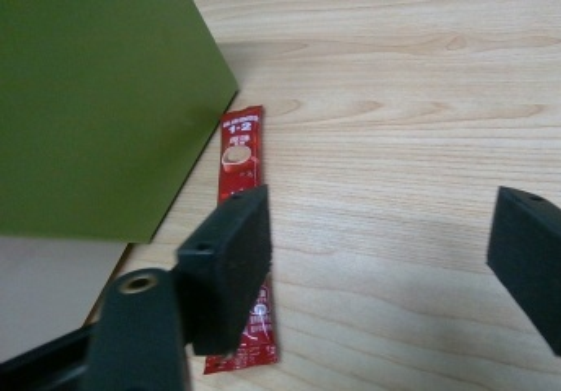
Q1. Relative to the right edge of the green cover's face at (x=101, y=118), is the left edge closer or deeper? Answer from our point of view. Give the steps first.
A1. Normal (right, down, forward): x=0.89, y=0.08, z=-0.46
Result: Closer

